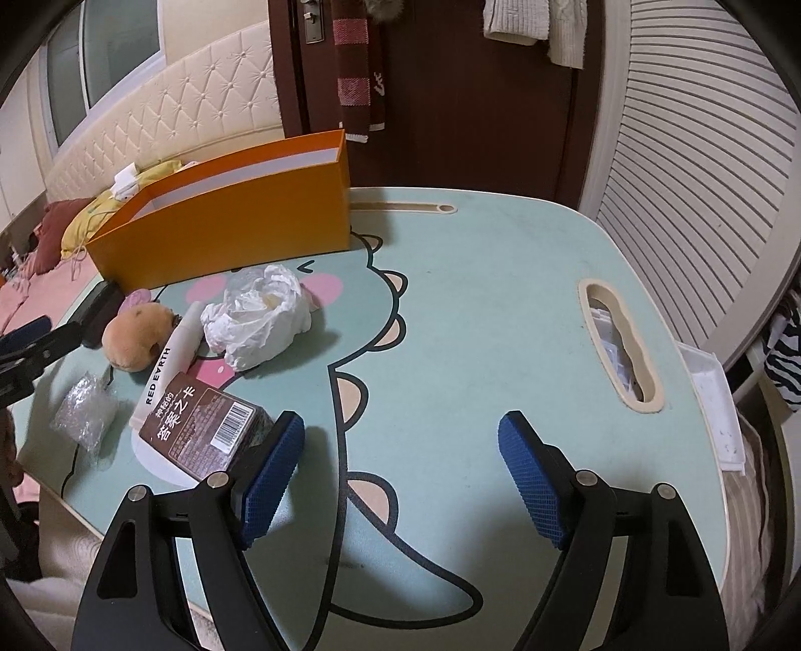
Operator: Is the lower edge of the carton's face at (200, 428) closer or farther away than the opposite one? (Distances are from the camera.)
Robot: closer
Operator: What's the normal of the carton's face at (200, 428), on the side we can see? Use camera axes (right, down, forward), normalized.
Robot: (0.00, -0.65, -0.76)
